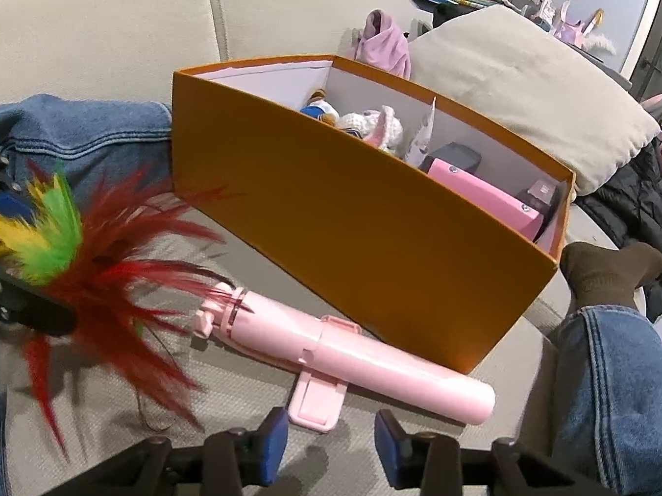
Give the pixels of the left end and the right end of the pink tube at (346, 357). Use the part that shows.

(201, 302) and (492, 409)

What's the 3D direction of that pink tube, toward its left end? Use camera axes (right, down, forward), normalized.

(-0.94, -0.35, 0.04)

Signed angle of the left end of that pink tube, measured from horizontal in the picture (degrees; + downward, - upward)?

-20

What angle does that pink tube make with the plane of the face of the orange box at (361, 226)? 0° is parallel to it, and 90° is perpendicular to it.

23°.

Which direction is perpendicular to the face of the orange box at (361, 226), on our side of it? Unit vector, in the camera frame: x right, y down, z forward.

(-0.60, 0.41, -0.68)

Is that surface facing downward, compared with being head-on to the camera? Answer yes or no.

Yes.

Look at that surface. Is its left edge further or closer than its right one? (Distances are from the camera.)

Further.

